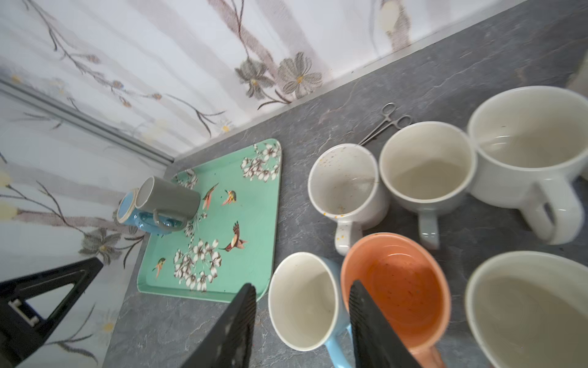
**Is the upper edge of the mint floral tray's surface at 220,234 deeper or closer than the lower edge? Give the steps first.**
Normal (right, down, forward): [-0.54, -0.36, -0.76]
Result: deeper

